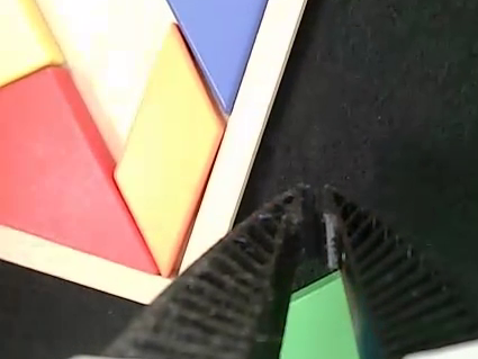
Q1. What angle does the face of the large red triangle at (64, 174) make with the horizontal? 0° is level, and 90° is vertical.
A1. 3 degrees

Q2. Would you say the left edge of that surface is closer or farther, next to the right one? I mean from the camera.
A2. farther

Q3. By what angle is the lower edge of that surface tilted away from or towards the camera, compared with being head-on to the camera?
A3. away by 9 degrees

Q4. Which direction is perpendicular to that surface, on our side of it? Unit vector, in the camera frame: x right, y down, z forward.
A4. [-0.19, 0.15, -0.97]

